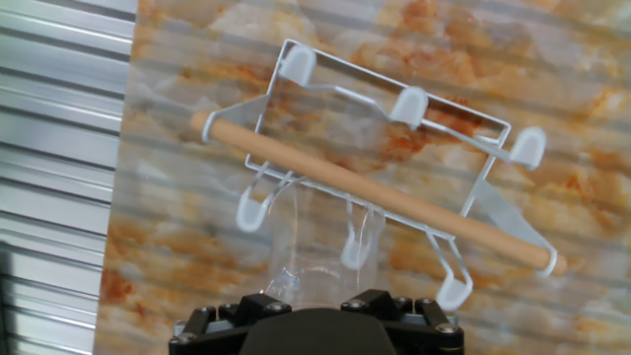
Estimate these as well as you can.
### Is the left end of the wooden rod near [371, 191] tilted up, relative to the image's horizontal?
yes

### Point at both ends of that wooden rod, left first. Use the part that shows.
[210, 127] and [548, 261]

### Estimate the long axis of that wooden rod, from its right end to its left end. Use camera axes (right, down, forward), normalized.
[-0.93, -0.37, 0.00]

